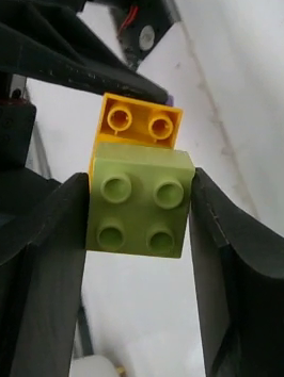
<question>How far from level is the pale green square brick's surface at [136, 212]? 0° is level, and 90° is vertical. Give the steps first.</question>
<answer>Normal (right, down, forward): [0.03, 0.36, -0.93]
Up: [-0.83, 0.07, -0.55]
Result: 59 deg</answer>
